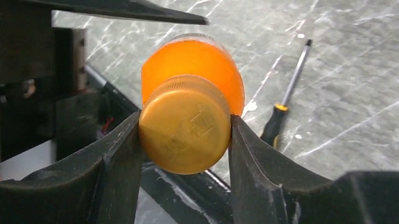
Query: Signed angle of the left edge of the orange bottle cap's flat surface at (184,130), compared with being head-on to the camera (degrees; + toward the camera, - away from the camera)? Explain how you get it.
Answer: Normal (right, down, forward): [-0.06, 0.28, -0.96]
Result: -7
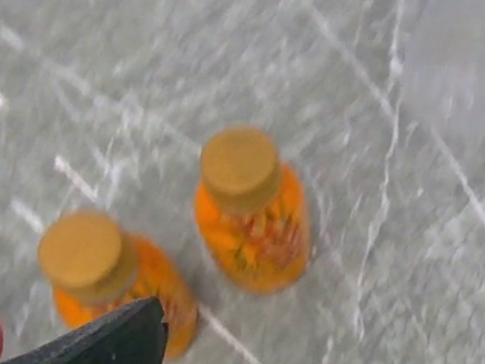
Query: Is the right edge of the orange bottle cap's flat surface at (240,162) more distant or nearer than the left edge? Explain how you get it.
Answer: Normal (right, down, forward): [-0.18, -0.48, -0.86]
Result: nearer
